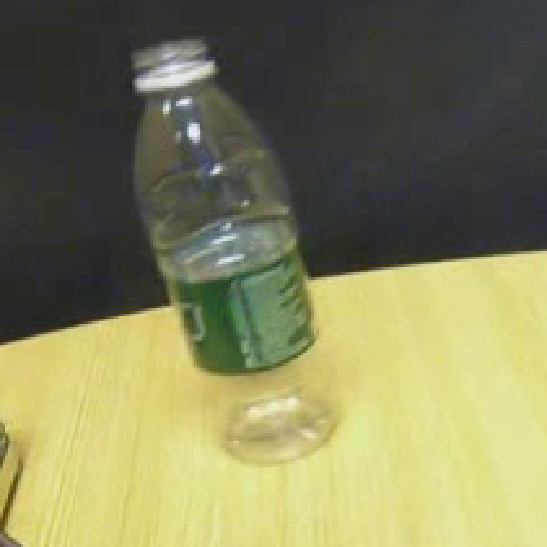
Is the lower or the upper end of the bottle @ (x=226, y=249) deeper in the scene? Lower.
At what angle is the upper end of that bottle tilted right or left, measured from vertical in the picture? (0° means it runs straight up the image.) Left by 16 degrees.
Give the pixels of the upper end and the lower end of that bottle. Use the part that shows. (x=167, y=42) and (x=284, y=461)
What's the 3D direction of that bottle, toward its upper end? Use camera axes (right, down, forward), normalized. x=-0.20, y=-0.94, z=-0.29
